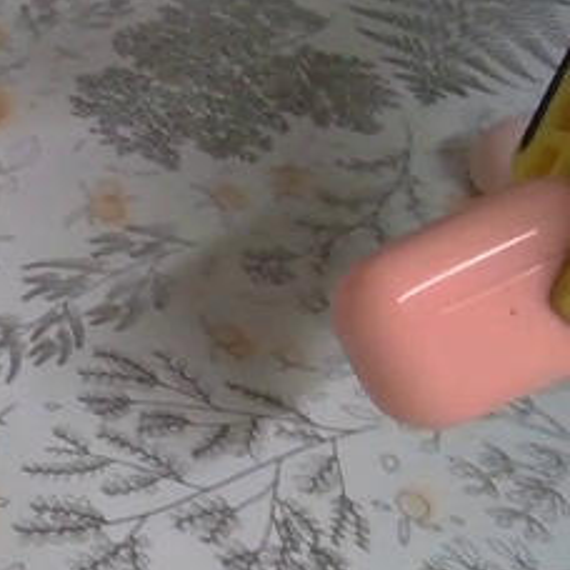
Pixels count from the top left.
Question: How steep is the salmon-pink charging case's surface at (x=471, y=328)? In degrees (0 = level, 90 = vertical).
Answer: 49°

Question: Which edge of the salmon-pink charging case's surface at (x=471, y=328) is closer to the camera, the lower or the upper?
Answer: upper

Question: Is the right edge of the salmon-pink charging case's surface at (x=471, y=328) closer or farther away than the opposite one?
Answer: farther away

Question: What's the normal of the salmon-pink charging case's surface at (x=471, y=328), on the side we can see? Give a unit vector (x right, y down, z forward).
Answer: [0.39, 0.12, -0.91]

